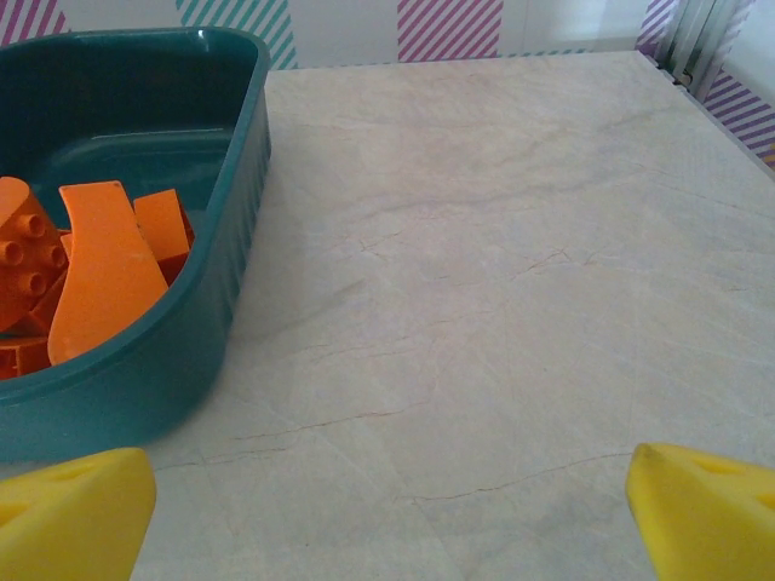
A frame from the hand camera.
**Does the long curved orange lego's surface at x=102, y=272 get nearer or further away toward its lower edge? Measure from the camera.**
nearer

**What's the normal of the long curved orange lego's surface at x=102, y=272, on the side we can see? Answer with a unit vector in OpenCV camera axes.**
(0.42, -0.51, -0.75)

